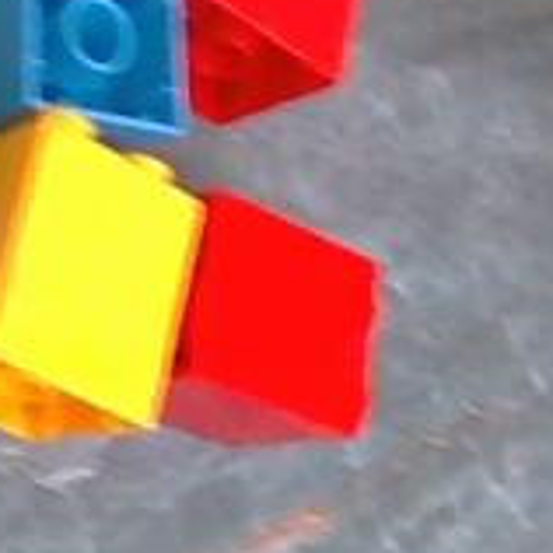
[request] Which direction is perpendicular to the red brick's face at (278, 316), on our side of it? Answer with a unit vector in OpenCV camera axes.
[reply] [0.70, -0.15, -0.70]
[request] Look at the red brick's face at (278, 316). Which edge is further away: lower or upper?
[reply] the upper edge
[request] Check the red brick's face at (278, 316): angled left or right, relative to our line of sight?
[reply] right
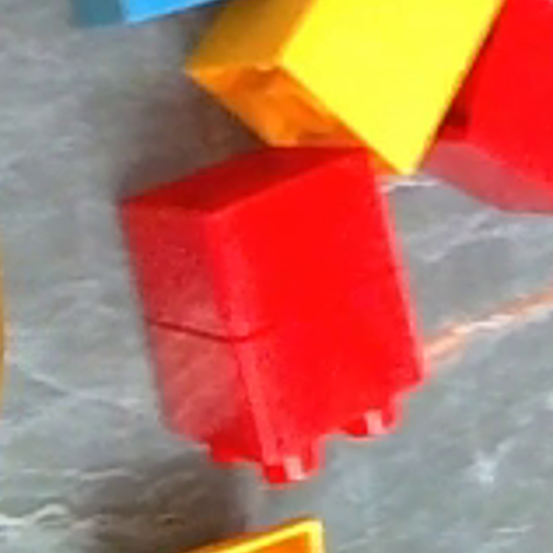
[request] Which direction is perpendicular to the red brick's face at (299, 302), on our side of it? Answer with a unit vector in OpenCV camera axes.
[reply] [0.52, 0.07, -0.85]
